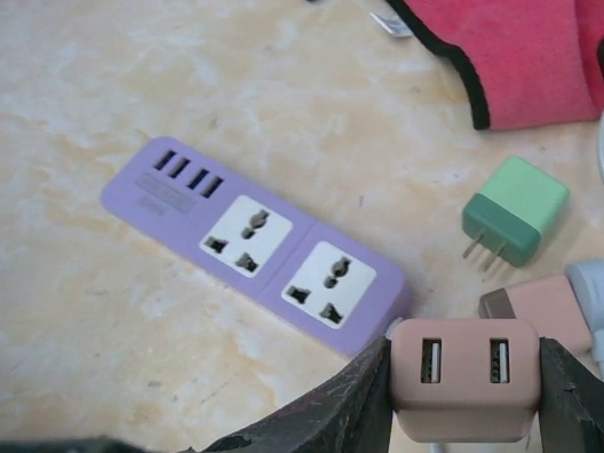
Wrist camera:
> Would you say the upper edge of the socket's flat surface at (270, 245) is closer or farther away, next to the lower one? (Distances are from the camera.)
farther away
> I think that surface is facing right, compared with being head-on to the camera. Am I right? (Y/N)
N
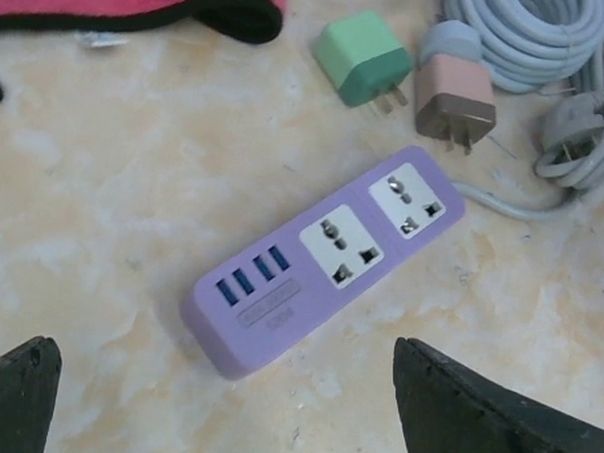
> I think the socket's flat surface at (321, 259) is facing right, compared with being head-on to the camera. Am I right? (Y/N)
Y
